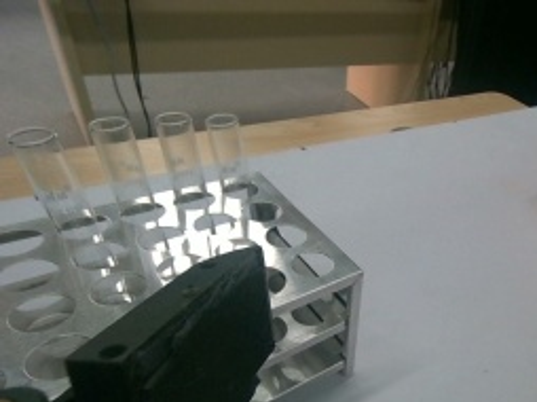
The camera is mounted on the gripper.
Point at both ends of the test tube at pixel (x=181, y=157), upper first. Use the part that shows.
(x=171, y=112) and (x=191, y=200)
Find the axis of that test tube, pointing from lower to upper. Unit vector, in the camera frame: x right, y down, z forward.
x=-0.07, y=-0.84, z=-0.53
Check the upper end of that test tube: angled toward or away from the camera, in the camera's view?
Toward the camera.
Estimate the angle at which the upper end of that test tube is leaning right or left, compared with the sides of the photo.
13 deg left.
